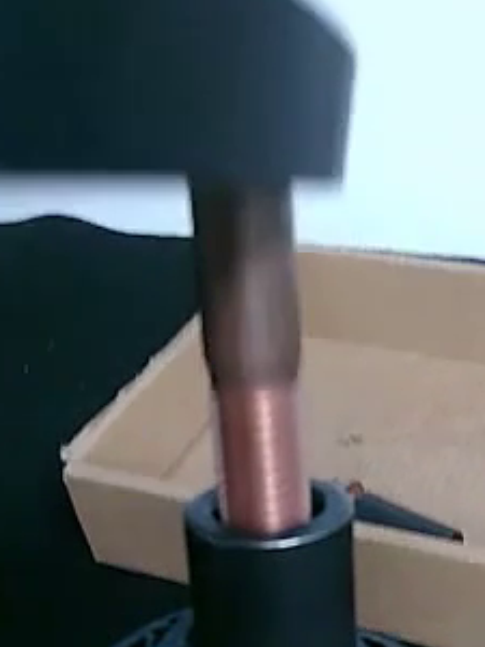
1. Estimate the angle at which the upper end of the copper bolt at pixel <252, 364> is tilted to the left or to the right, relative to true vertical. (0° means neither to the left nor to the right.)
Right by 3 degrees.
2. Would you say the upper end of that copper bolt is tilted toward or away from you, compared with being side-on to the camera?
Toward.
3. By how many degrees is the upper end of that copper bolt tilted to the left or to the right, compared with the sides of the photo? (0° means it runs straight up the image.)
Left by 5 degrees.
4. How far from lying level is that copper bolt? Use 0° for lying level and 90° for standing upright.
75 degrees.
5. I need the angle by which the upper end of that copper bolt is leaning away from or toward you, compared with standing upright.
Away by 15 degrees.
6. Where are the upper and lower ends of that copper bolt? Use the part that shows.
<237, 185> and <266, 533>
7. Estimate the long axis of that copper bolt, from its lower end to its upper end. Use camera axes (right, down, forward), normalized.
[-0.08, -0.96, -0.27]
